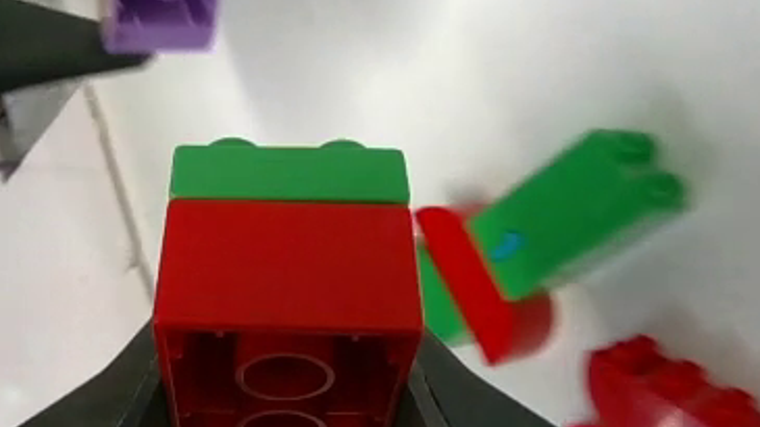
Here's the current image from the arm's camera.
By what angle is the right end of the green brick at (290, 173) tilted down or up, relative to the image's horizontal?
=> Down by 1 degree
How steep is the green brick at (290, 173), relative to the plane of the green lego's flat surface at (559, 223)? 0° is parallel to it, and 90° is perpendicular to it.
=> 46 degrees
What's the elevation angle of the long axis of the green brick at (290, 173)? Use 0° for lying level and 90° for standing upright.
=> 47 degrees
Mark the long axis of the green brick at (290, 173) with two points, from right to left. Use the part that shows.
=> (409, 175) and (171, 171)
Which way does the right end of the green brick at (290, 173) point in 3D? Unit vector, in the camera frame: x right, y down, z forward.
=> (0.99, 0.01, 0.13)
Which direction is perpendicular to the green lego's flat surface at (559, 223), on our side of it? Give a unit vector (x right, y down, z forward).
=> (-0.63, 0.04, -0.78)
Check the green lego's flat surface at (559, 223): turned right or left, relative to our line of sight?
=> Left
